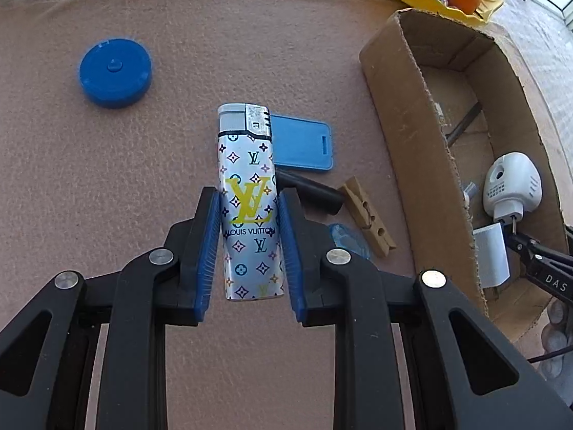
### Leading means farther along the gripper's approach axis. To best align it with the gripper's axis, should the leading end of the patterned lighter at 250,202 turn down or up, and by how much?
turn it 51 degrees down

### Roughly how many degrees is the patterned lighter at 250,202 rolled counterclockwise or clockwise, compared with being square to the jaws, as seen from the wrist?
3 degrees counterclockwise

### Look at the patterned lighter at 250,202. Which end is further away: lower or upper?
the upper end

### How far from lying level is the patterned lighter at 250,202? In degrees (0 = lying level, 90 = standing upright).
4 degrees

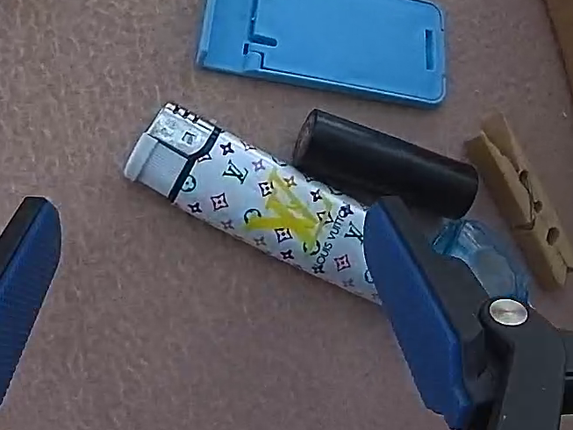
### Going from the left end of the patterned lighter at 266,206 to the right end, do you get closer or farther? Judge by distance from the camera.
farther

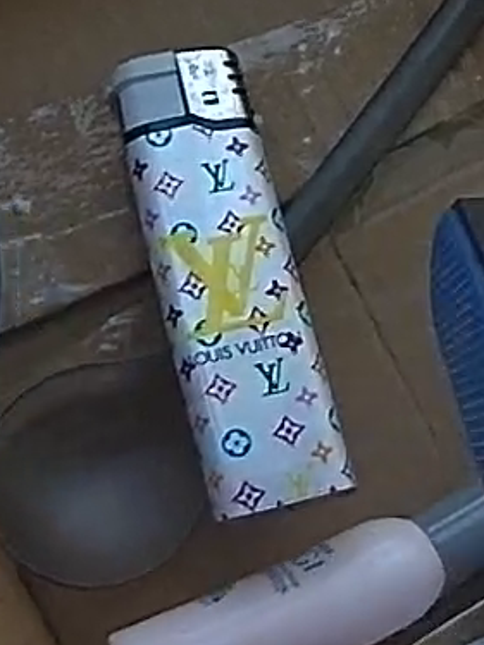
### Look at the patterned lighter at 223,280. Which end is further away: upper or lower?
the upper end

